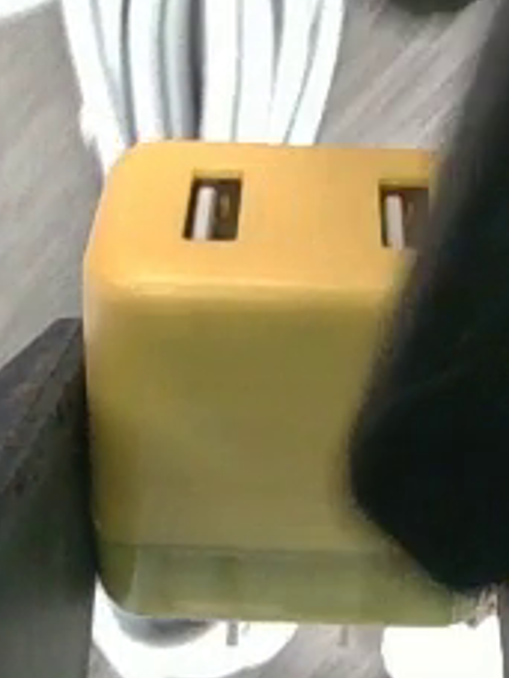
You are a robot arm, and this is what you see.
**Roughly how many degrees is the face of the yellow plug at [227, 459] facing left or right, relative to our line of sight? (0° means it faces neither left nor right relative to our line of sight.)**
Left by 5°

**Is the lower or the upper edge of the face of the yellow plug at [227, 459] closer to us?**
Upper

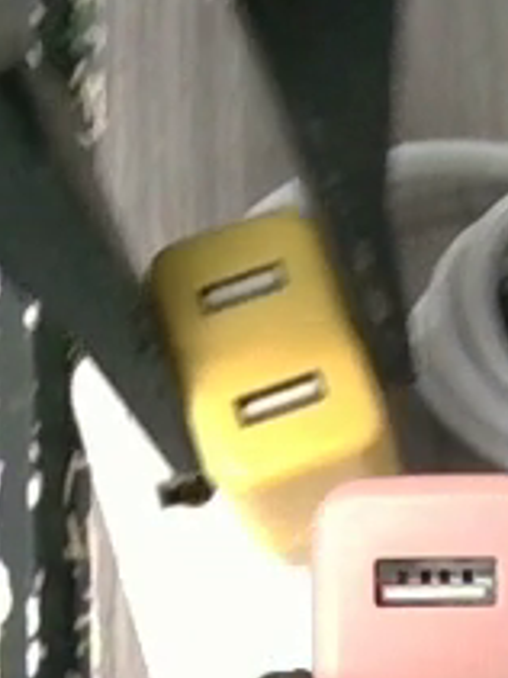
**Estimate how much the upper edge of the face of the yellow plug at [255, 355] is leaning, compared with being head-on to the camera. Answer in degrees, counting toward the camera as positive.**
-23

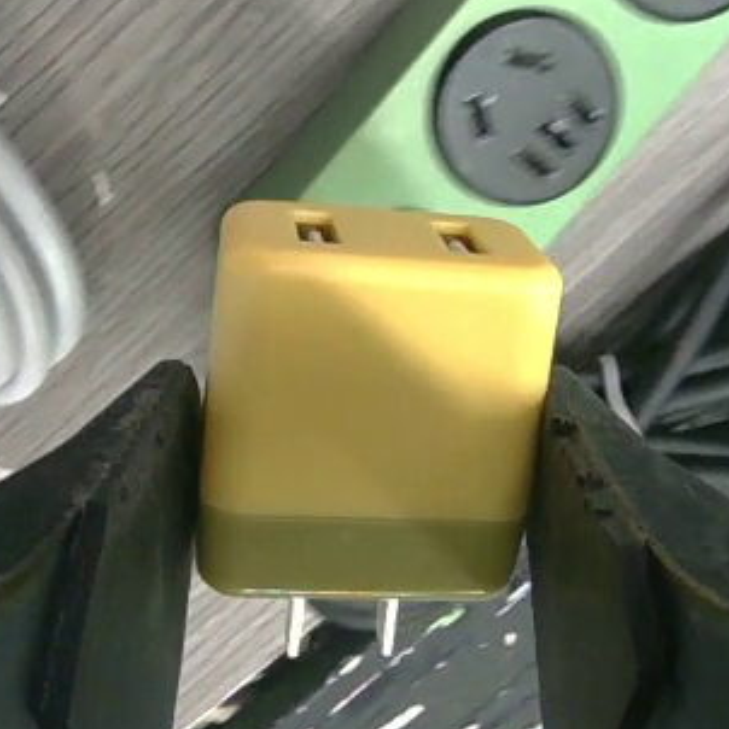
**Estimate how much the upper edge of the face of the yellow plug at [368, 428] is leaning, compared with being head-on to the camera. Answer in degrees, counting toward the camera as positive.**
27

